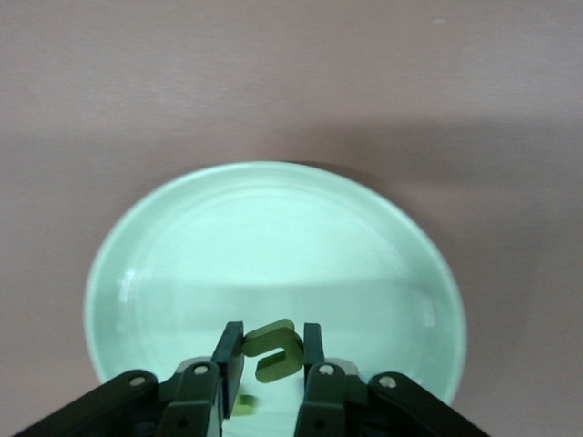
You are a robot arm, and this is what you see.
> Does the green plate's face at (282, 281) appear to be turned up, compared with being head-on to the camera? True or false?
False.
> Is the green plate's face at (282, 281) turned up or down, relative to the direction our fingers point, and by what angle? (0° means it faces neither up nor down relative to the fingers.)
Down by 12°.
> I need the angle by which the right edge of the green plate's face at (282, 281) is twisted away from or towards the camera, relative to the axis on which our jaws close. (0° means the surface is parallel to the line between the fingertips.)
Towards the camera by 5°.
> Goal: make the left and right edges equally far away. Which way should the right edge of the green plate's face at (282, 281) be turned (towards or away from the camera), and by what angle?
Turn it away from the camera by 7°.
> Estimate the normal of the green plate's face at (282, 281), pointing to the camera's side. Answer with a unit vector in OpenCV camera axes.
[-0.09, 0.28, -0.96]
